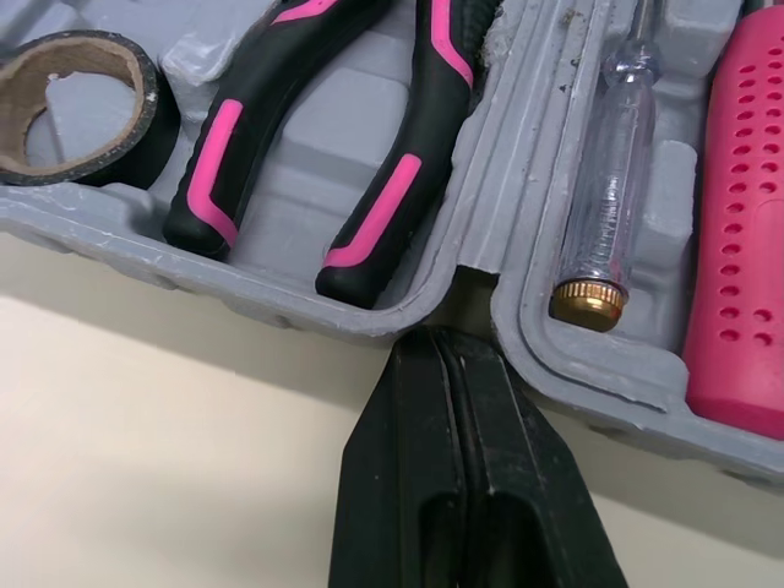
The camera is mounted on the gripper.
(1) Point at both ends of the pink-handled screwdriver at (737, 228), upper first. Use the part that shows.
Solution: (750, 2) and (726, 430)
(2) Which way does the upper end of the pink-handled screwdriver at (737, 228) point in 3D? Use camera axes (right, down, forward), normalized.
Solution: [0.29, -0.89, 0.34]
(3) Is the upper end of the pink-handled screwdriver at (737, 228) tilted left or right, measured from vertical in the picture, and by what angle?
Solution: 3° right.
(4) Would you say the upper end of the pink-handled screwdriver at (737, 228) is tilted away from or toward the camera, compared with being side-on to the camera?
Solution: Away from the camera.
